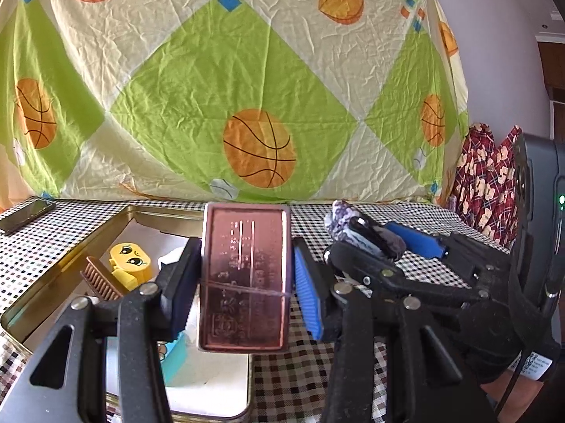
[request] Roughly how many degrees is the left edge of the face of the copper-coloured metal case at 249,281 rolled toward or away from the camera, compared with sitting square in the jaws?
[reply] 0°
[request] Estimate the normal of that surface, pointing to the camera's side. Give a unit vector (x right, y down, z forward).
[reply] (0.15, -0.36, -0.92)
